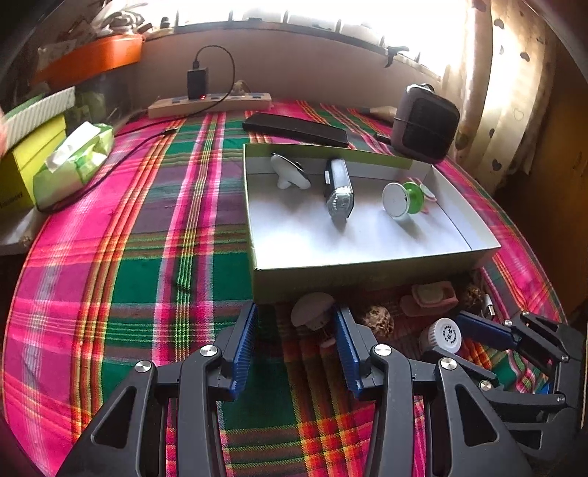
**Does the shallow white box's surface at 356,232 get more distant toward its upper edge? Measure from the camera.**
yes

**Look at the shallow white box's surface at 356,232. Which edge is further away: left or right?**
right

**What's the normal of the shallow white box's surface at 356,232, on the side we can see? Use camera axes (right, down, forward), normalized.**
(0.15, -0.66, -0.73)

